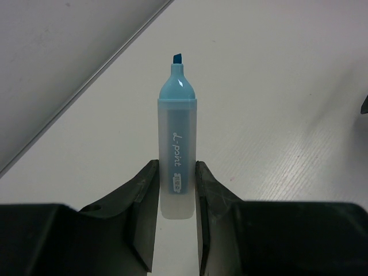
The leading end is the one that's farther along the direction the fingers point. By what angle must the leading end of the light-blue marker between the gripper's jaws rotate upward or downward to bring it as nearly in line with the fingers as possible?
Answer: turn it down by 55 degrees
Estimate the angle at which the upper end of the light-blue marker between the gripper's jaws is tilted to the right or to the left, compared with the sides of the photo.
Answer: 0 degrees
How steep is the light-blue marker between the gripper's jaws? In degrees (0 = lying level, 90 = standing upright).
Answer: 41 degrees
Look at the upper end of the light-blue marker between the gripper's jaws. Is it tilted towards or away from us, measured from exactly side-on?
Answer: towards
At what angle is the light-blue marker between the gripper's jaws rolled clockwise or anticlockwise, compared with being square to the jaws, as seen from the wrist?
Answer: clockwise by 2 degrees
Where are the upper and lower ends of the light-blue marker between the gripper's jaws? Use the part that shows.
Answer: x=177, y=54 and x=176, y=218
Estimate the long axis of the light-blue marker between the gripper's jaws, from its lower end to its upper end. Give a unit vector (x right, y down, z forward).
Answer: [0.01, -0.97, -0.25]
